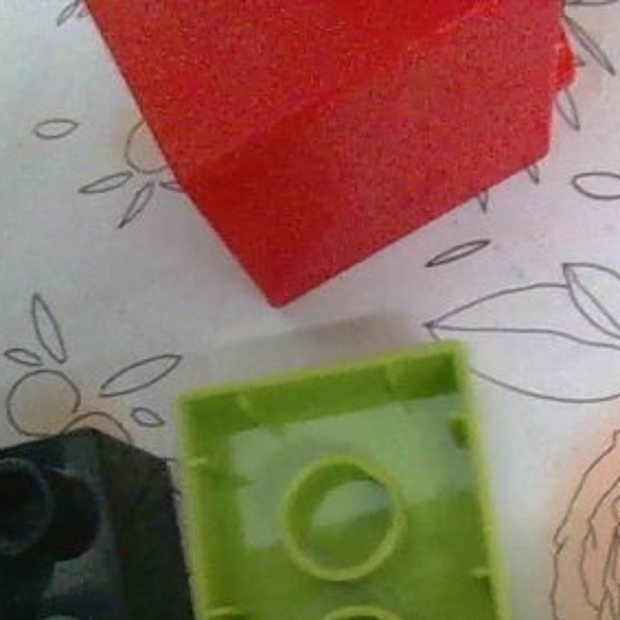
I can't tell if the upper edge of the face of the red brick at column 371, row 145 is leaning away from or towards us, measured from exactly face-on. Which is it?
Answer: Towards.
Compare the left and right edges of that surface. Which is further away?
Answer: Right.
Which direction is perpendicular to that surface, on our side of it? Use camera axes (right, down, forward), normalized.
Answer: (0.42, 0.80, -0.43)
